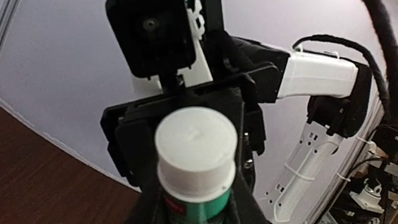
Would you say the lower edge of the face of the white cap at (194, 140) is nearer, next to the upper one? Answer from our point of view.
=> yes
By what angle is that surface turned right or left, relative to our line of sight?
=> left by 4°
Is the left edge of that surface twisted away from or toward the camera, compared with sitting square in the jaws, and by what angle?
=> away from the camera by 3°
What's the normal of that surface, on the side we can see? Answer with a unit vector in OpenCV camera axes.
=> [-0.04, -0.48, -0.87]
